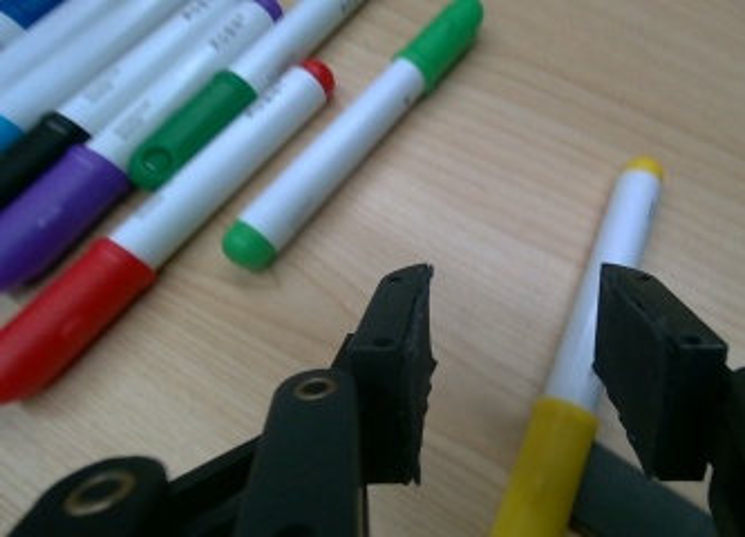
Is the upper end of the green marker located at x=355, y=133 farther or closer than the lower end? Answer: farther
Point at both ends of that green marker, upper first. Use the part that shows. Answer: x=478, y=2 and x=234, y=262
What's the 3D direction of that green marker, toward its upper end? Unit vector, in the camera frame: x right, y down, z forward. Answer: [0.58, -0.76, 0.28]
